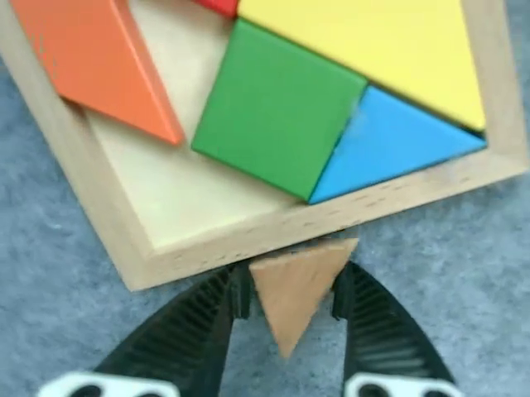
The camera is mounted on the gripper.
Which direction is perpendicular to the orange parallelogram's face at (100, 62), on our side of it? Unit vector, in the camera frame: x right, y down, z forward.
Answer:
(-0.11, 0.30, -0.95)
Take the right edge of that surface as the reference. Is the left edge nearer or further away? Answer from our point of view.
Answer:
further away
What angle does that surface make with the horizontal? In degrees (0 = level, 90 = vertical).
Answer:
1 degree
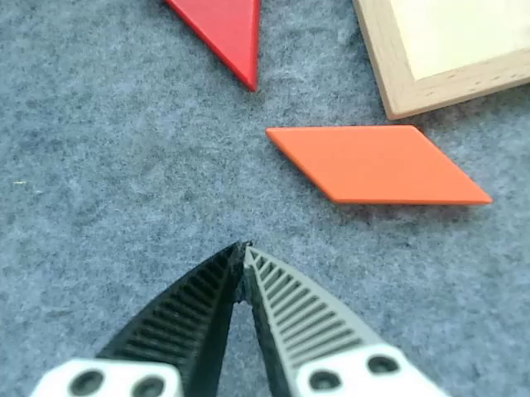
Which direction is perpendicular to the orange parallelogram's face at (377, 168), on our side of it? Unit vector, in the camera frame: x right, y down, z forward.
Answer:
(-0.15, -0.06, -0.99)
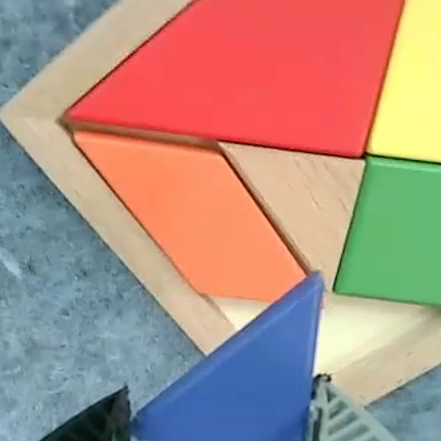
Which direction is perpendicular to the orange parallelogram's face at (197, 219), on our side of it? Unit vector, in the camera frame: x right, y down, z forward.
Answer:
(0.02, 0.32, -0.95)
